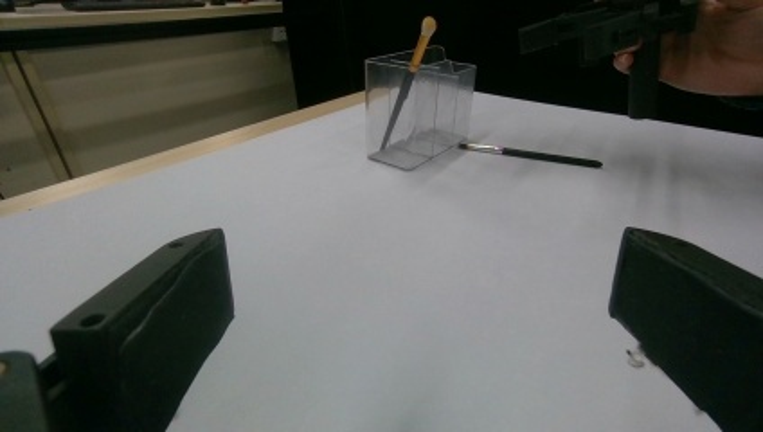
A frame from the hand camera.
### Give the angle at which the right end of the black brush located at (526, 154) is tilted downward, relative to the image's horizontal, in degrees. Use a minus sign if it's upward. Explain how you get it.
Ends: right (602, 165); left (458, 145)
Result: 8

